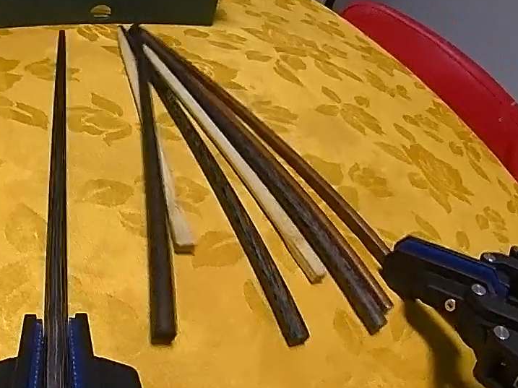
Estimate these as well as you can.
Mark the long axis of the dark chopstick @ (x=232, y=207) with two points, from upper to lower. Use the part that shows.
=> (x=152, y=75) and (x=299, y=344)
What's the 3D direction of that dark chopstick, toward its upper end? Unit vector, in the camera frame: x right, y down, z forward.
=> (-0.43, -0.68, 0.59)
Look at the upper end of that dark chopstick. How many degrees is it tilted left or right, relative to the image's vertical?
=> 29 degrees left
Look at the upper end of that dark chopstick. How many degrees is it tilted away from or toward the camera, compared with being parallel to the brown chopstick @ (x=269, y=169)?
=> 7 degrees away
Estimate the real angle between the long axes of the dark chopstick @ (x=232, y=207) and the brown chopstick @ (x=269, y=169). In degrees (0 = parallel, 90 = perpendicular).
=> 8 degrees
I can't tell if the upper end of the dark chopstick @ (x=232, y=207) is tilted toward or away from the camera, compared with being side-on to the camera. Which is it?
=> away
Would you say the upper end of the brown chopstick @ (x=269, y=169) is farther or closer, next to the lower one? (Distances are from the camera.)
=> farther
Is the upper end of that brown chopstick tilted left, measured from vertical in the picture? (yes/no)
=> yes
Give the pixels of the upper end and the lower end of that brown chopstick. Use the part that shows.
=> (x=134, y=26) and (x=382, y=327)
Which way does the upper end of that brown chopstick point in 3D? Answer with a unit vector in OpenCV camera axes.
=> (-0.54, -0.69, 0.49)
